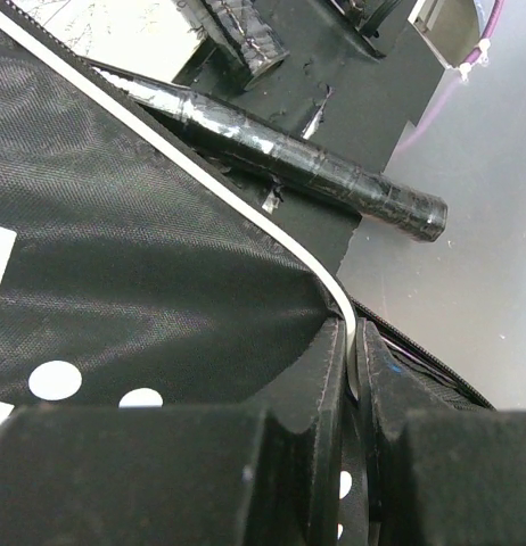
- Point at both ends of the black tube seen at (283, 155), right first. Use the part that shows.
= (445, 227) and (88, 68)
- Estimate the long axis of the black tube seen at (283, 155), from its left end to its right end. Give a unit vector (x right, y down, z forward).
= [0.89, 0.25, 0.38]
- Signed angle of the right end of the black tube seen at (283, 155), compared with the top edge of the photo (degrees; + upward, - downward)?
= -24
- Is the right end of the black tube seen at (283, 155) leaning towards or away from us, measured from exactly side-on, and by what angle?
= 24° away.
